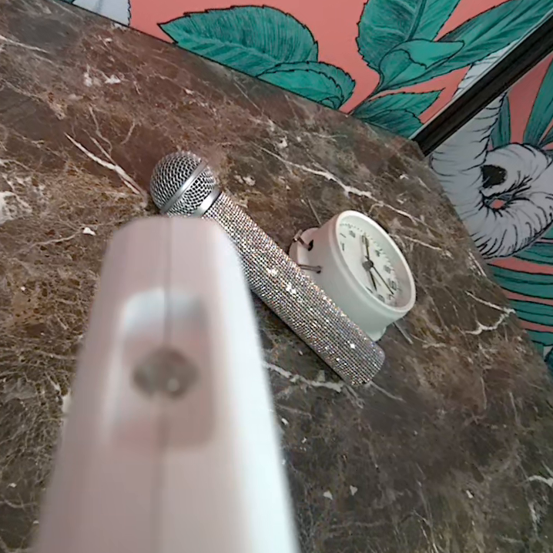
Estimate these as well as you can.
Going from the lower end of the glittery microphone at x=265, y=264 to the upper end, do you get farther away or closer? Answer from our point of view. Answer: Closer.
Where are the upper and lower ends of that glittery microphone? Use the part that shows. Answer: x=165, y=155 and x=372, y=378
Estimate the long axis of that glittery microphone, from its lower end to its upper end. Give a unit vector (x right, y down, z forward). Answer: x=-0.67, y=-0.69, z=-0.27
